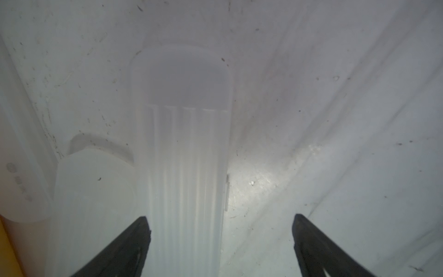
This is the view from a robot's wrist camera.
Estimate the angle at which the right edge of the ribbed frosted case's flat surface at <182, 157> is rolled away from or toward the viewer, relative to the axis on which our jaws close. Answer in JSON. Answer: {"direction": "toward", "degrees": 6}
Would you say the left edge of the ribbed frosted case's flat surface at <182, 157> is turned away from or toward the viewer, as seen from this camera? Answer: away
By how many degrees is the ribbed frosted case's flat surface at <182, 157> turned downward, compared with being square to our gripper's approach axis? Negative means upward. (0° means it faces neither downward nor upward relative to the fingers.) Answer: -11
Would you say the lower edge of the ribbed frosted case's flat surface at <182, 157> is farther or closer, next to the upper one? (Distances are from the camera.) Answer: farther
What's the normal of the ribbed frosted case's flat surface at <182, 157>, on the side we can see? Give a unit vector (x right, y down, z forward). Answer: [-0.09, 0.28, -0.96]
